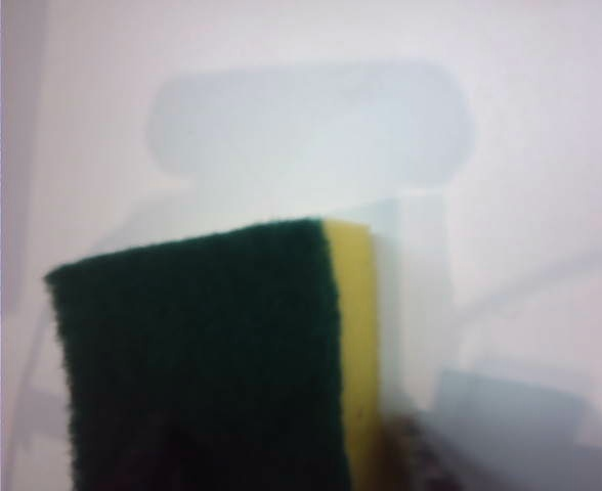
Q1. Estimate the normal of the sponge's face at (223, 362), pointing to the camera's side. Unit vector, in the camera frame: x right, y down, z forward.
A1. x=-0.42, y=0.00, z=-0.91

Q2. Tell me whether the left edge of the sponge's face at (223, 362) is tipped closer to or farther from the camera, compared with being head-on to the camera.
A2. Farther

